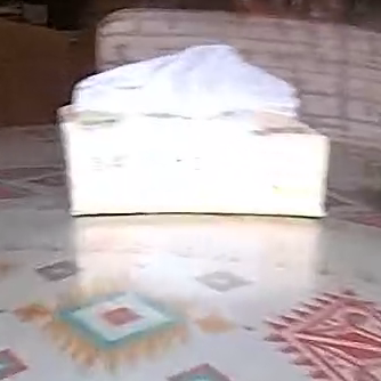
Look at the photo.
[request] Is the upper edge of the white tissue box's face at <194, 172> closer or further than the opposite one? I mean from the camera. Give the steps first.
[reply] Normal (right, down, forward): x=0.20, y=0.25, z=-0.95
Result: closer
